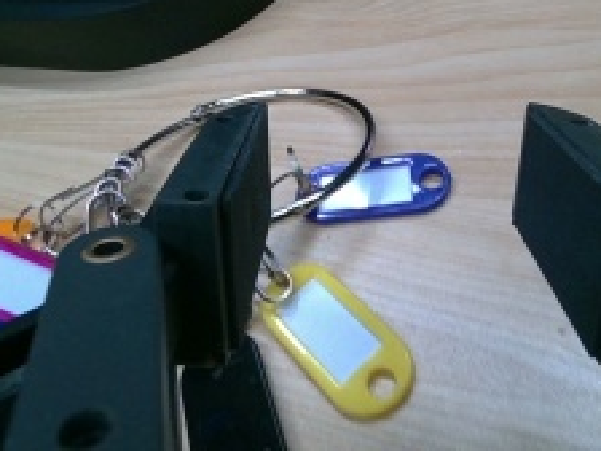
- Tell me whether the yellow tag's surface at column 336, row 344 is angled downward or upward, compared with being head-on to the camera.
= up
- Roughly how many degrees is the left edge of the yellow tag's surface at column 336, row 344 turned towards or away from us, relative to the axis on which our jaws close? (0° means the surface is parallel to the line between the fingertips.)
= away by 12°
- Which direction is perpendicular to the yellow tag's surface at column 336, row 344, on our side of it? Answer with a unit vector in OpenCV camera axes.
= [-0.25, -0.59, -0.77]
